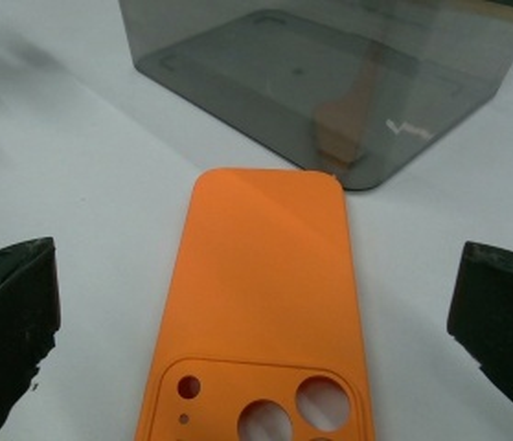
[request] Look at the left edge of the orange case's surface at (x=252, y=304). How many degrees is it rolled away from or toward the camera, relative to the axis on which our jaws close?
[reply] away by 4 deg
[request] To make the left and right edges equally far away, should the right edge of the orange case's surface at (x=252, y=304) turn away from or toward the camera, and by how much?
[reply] turn it toward the camera by 1 deg
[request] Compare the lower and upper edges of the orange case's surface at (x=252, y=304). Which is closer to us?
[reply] lower
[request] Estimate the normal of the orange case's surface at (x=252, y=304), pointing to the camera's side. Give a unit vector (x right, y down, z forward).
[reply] x=0.02, y=-0.69, z=-0.72
